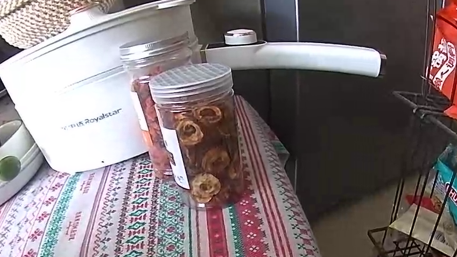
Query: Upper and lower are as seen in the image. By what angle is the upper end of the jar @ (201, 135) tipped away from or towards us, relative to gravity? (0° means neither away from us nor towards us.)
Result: 0 degrees
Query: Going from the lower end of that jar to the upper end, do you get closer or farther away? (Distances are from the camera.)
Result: closer
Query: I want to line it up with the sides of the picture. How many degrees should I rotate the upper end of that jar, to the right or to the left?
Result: turn it to the right by 12 degrees
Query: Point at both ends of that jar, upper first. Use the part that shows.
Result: (186, 65) and (215, 207)
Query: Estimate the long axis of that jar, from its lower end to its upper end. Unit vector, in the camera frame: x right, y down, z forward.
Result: (-0.12, -0.90, -0.42)
